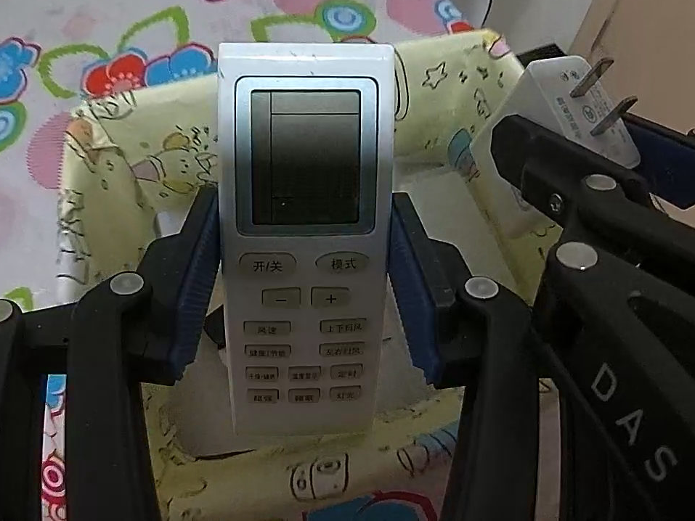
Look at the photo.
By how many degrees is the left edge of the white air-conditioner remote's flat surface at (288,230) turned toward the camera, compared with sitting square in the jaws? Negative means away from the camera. 1
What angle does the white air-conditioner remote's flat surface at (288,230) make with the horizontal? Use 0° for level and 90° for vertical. 43 degrees
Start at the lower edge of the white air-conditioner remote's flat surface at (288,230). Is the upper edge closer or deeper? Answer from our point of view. closer
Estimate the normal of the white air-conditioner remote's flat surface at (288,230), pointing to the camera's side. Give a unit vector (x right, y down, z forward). [0.14, 0.39, -0.91]
